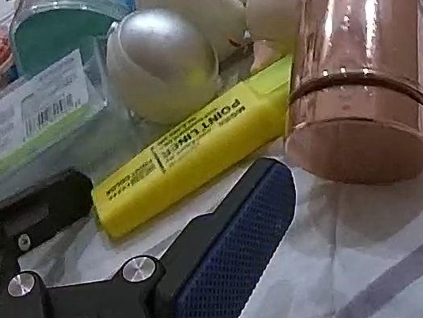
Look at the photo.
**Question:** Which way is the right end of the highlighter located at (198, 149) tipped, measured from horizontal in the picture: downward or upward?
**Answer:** Up

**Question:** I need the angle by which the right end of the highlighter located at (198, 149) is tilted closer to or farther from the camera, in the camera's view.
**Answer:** 0 degrees

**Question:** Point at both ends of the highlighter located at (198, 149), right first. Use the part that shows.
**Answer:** (302, 76) and (99, 222)

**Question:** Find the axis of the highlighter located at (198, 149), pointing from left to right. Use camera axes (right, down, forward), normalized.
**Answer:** [0.82, -0.57, 0.01]

